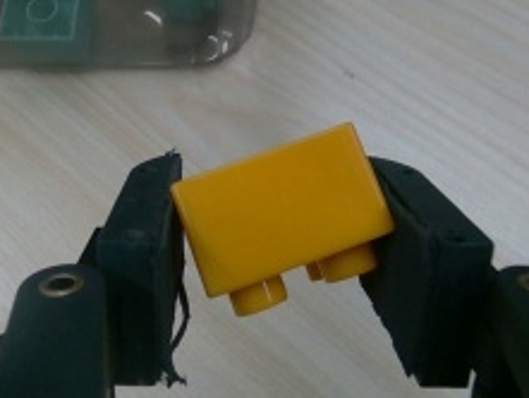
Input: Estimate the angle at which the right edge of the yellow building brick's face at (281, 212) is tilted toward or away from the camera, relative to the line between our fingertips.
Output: Toward the camera by 1 degree
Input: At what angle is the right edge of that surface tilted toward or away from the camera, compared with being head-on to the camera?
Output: Away from the camera by 5 degrees
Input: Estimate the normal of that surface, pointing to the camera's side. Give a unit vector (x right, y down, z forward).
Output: [0.06, -0.03, -1.00]
